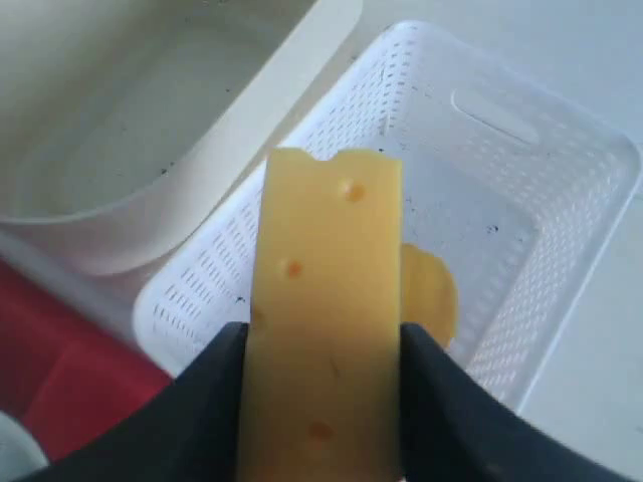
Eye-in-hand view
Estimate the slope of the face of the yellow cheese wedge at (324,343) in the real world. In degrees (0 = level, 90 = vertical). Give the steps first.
Normal (right, down, forward): x=-0.01, y=-0.30, z=-0.96
Up: x=0.04, y=-0.36, z=-0.93
Result: 5 degrees.
